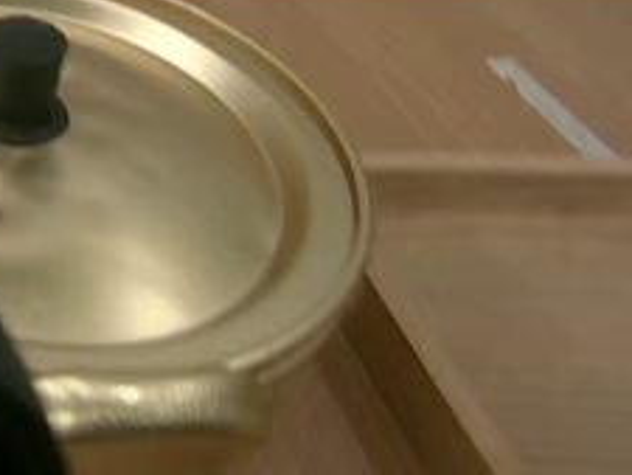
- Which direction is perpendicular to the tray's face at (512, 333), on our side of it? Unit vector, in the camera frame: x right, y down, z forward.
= x=0.27, y=-0.74, z=-0.61
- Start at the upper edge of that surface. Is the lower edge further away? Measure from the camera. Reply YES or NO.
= NO
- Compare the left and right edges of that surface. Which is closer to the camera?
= left
